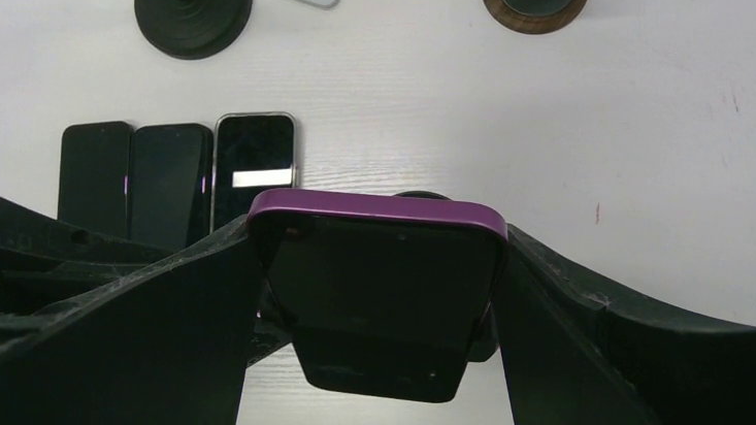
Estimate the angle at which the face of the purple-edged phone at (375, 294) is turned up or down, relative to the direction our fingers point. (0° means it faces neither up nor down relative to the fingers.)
up by 3°
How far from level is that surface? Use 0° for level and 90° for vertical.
54°
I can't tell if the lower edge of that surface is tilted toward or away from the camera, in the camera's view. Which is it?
away from the camera
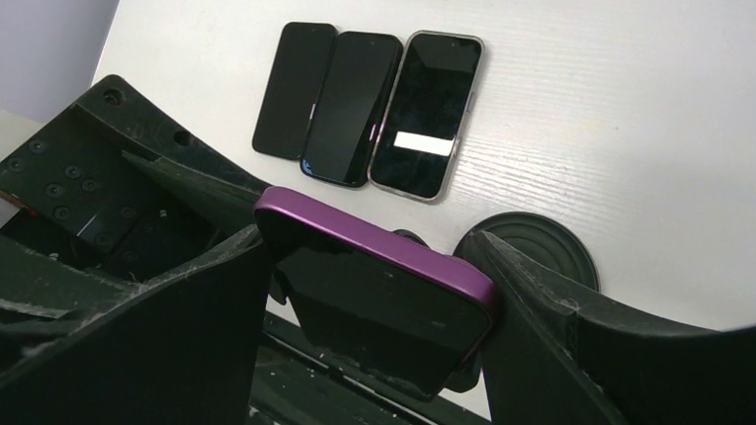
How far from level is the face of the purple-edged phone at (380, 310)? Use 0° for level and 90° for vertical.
52°
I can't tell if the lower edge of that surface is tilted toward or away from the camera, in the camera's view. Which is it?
away from the camera
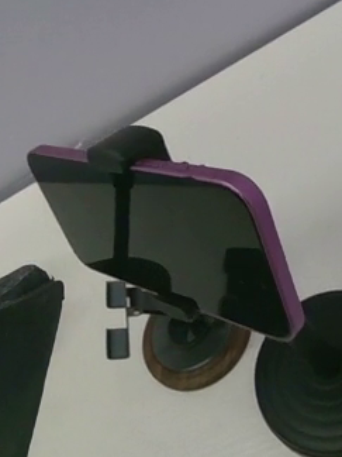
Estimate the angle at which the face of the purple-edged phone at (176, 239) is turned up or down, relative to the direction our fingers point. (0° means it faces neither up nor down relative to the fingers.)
up by 5°
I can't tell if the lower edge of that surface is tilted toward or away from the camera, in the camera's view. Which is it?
away from the camera
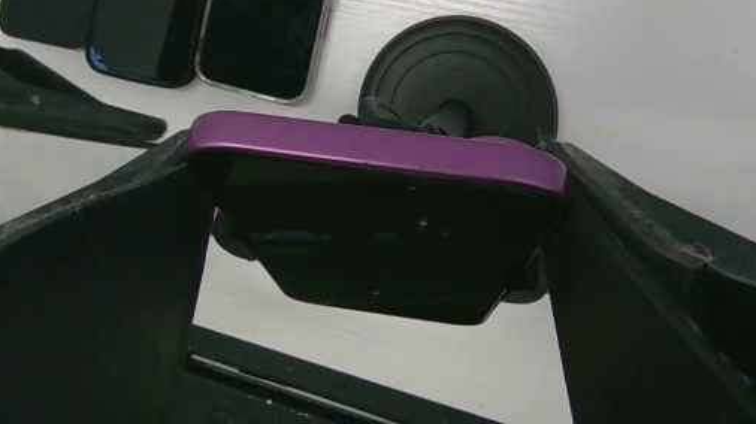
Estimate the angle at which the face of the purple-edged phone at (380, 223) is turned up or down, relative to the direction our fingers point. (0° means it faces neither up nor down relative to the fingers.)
down by 3°
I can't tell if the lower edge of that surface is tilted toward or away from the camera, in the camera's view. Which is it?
away from the camera
